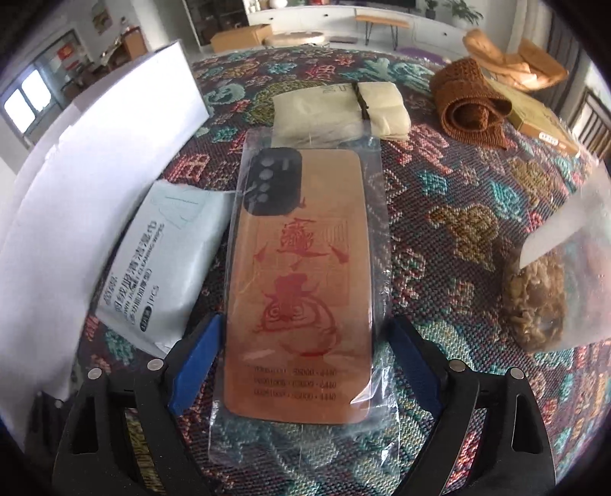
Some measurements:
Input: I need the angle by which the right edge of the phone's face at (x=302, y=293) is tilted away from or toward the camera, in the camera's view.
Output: Toward the camera by 2 degrees
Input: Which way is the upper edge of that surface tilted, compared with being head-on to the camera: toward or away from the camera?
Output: Away from the camera
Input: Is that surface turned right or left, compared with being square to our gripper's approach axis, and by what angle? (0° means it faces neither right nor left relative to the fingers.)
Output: Left by 3 degrees
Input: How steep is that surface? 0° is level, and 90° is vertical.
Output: 5 degrees
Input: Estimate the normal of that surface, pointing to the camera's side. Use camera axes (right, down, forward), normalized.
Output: x=-0.02, y=-0.36, z=-0.93
